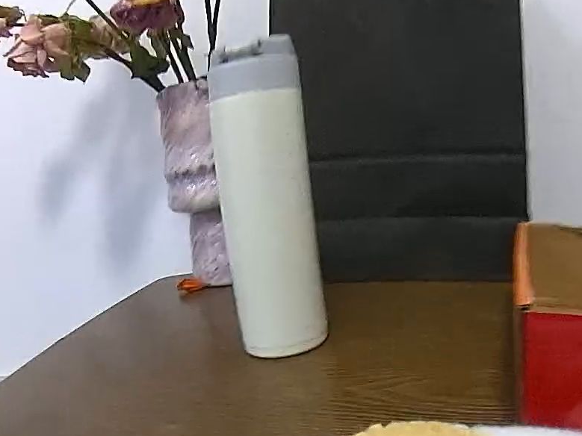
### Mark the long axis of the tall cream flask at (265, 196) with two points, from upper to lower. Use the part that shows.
(253, 38) and (285, 356)

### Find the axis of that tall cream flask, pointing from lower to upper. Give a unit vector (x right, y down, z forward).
x=-0.11, y=-0.97, z=-0.21

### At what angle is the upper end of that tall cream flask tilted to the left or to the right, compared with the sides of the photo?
To the left by 6°

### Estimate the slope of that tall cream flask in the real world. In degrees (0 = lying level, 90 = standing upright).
86°

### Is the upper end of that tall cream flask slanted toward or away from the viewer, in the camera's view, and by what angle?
Toward the viewer by 10°

